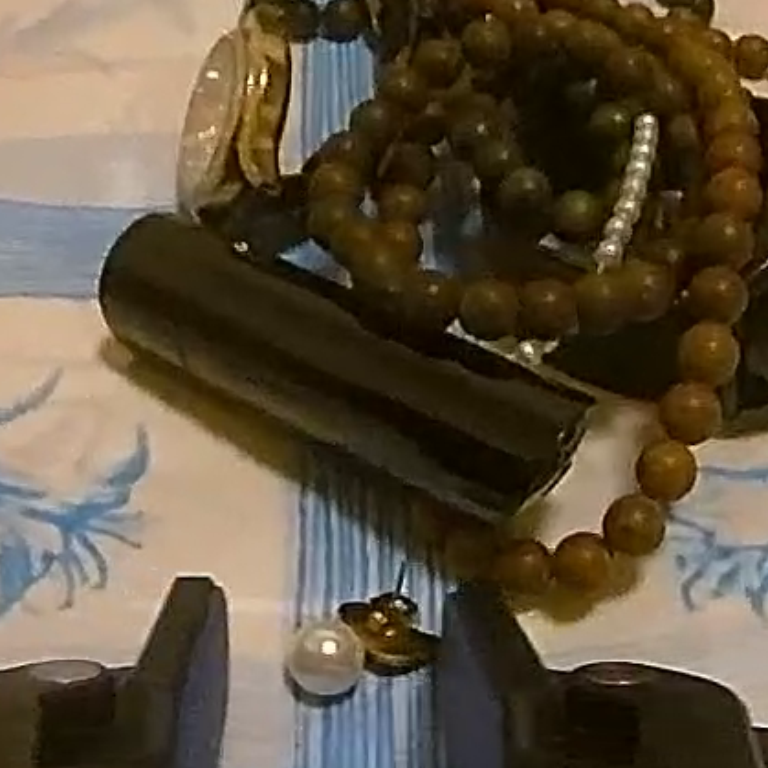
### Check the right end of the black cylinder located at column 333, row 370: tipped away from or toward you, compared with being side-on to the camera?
Toward

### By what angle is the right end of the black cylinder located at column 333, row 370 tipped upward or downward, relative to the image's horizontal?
25 deg down

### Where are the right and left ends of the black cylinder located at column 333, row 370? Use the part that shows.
column 563, row 476 and column 103, row 262

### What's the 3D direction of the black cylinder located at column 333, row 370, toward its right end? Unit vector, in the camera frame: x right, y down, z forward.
x=0.82, y=0.38, z=-0.43

